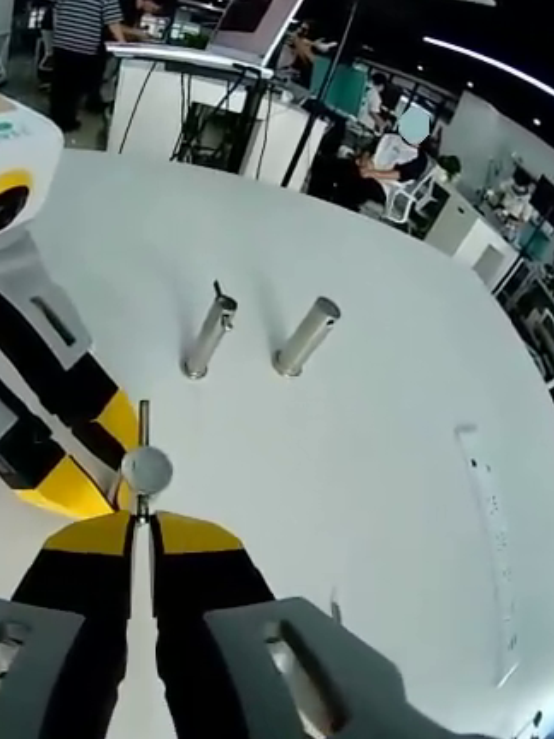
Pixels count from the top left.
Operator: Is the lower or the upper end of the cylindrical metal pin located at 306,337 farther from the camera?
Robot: the lower end
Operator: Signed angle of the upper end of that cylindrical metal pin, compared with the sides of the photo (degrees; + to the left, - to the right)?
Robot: -38
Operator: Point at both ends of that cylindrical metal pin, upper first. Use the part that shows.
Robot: 333,302 and 279,372
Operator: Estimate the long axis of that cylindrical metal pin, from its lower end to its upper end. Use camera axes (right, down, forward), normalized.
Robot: [0.48, -0.58, -0.66]
